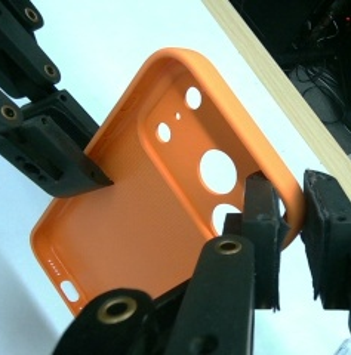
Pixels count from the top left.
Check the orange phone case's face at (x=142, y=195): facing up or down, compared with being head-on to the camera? down
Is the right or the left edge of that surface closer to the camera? right
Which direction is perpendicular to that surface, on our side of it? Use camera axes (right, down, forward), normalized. (-0.57, 0.29, -0.77)
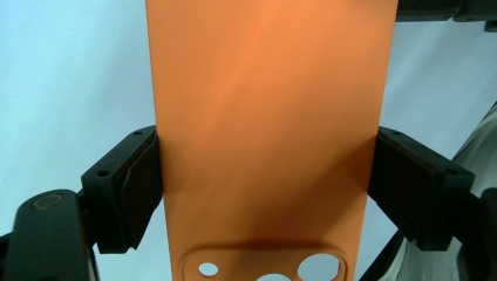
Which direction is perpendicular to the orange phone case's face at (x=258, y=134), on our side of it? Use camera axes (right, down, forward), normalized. (0.01, 0.26, -0.96)
